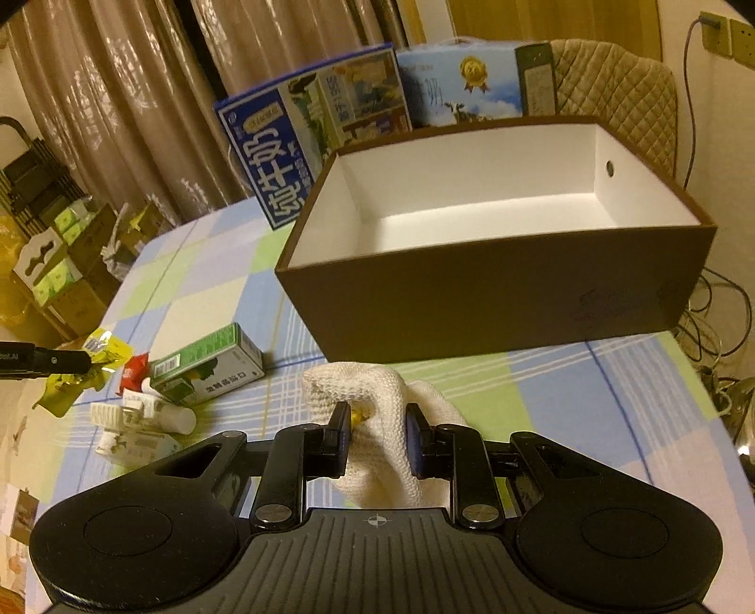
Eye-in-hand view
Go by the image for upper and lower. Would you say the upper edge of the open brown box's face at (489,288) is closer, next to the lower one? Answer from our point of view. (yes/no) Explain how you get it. Normal (right, down, forward): x=-0.08, y=0.74, z=-0.67
Result: Yes.
